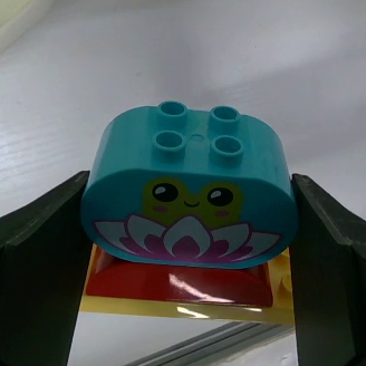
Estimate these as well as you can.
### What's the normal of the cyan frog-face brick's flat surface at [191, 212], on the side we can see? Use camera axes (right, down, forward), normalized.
x=-0.04, y=0.61, z=-0.79

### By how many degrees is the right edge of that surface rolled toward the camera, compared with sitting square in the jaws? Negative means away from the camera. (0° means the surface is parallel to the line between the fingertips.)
-1

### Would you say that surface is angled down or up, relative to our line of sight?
down

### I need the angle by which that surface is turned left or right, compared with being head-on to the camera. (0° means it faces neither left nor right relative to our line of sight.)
left by 1°

